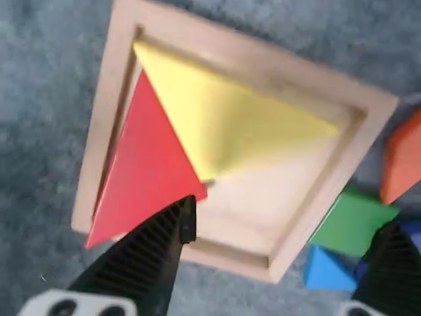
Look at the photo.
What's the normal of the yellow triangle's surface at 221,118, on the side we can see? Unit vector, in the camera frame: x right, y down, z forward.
x=-0.03, y=0.48, z=-0.88
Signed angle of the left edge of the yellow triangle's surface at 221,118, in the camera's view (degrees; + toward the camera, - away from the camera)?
0
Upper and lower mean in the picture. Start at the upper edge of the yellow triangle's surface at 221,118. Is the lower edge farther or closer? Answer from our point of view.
Farther.
